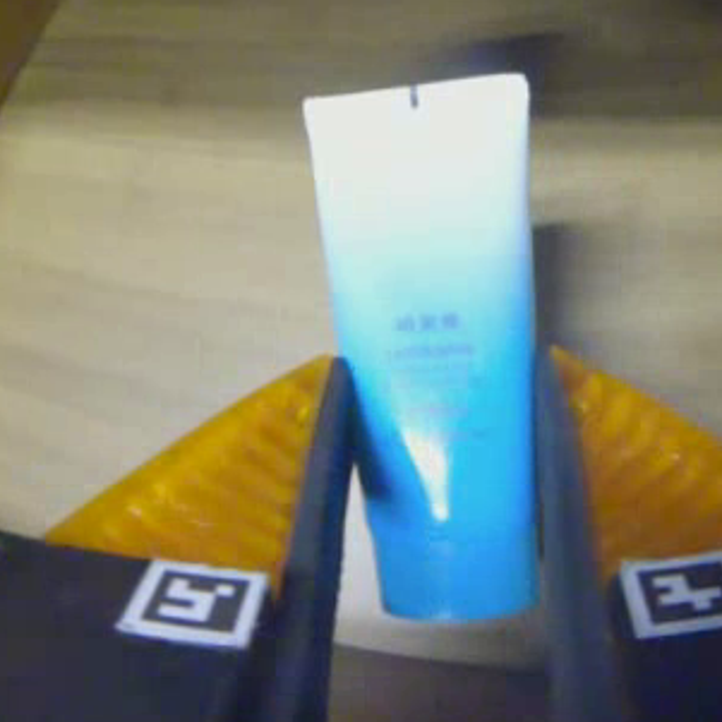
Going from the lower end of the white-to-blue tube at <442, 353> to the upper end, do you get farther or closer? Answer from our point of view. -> closer
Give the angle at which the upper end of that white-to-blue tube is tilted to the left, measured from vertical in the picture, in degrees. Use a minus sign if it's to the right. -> 7
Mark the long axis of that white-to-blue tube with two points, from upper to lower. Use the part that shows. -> <412, 81> and <475, 619>
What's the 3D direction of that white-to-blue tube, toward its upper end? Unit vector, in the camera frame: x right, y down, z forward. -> [-0.09, -0.98, -0.19]
